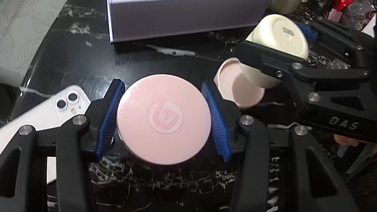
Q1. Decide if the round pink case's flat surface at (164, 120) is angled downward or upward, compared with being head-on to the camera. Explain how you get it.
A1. Normal (right, down, forward): [0.29, -0.26, -0.92]
Result: Upward.

